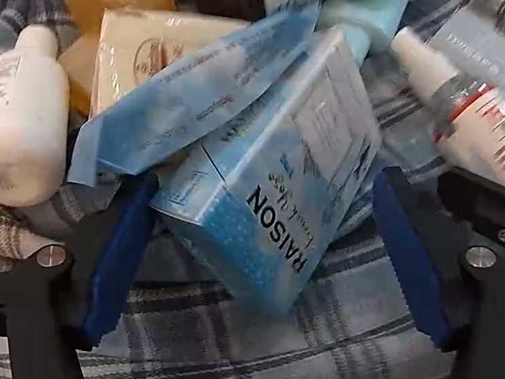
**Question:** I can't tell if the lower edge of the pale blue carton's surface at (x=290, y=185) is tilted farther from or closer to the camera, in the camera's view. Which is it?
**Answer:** Farther

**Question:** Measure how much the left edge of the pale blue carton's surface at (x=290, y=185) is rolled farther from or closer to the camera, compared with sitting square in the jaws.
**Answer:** Closer by 49°

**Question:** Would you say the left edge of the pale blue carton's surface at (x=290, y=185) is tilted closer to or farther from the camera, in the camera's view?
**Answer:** Closer

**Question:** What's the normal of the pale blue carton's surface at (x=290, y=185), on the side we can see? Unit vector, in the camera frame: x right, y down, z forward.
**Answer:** (0.74, 0.16, -0.66)

